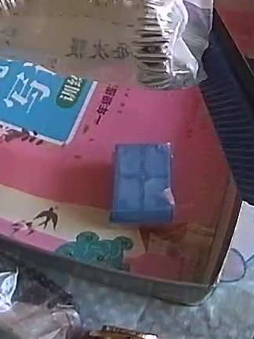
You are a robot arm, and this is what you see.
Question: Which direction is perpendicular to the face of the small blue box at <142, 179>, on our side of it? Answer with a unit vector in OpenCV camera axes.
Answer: [-0.03, -0.46, -0.89]

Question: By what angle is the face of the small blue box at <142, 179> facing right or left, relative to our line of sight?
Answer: 0 degrees

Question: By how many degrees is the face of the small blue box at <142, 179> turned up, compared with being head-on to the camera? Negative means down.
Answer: 26

